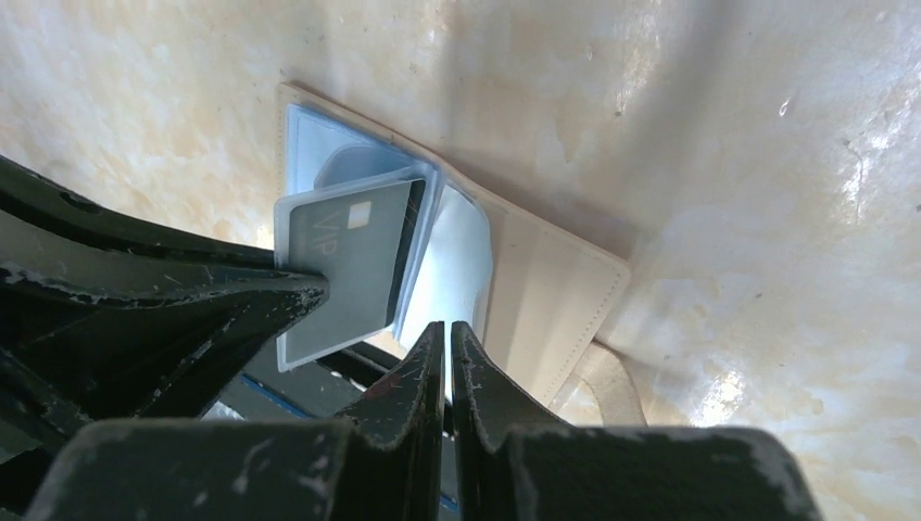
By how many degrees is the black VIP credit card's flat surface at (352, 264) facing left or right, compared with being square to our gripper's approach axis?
right by 38°
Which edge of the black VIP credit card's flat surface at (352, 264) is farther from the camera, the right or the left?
right
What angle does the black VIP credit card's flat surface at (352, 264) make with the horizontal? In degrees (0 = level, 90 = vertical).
69°
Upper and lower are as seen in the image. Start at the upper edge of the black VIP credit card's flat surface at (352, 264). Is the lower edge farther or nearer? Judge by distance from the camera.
farther
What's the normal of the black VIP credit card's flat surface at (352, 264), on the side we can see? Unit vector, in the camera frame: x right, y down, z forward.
x=0.62, y=0.57, z=-0.54
